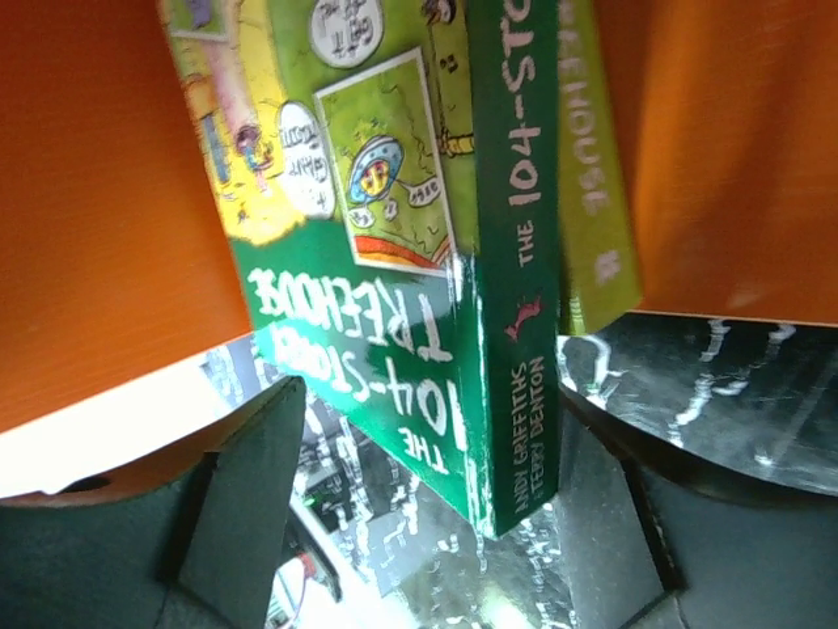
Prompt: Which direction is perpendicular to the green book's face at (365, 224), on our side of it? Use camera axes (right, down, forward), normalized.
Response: x=-0.76, y=0.33, z=-0.55

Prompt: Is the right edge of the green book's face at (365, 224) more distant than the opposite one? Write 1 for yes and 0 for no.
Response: 0

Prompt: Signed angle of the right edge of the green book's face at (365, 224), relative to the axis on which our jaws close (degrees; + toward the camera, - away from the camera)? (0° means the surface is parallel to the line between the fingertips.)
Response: 49

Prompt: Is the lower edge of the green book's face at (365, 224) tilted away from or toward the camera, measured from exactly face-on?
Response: Away

